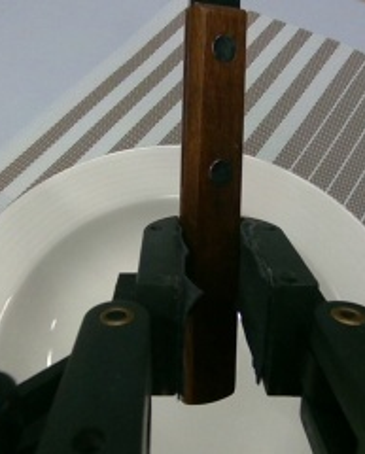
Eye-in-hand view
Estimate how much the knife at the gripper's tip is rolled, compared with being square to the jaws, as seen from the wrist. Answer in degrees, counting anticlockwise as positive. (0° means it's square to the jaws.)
1
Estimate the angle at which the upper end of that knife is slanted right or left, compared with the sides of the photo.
0 degrees
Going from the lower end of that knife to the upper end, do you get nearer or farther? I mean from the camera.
nearer
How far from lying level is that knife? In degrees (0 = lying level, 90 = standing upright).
40 degrees
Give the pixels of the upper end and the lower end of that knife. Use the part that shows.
column 214, row 0 and column 213, row 405
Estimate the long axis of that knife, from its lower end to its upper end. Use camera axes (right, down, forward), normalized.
[-0.01, -0.99, -0.17]
